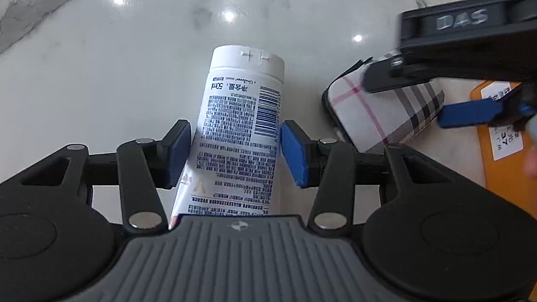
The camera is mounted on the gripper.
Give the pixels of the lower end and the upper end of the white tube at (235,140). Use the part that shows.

(216,231) and (253,47)

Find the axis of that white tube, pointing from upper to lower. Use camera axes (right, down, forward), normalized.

(-0.17, 0.98, -0.11)

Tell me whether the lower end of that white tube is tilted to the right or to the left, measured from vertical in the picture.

left

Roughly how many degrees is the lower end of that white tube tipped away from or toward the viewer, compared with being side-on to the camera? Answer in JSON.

{"direction": "toward", "degrees": 8}

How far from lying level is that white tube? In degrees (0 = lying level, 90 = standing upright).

11°

